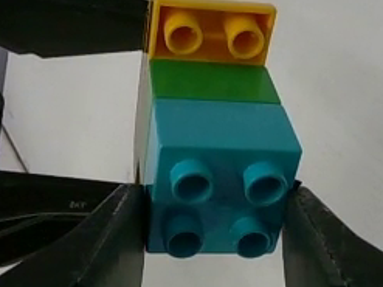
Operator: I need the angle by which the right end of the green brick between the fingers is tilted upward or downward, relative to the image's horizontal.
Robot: 5 deg downward
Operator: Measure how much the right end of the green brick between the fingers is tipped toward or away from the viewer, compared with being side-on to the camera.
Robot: 6 deg away from the viewer
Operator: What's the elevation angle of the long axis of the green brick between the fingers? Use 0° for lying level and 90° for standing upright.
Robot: 58 deg
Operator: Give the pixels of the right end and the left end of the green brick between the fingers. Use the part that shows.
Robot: (281, 88) and (149, 76)
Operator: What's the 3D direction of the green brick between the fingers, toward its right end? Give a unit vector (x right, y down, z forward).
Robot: [0.99, 0.07, 0.07]
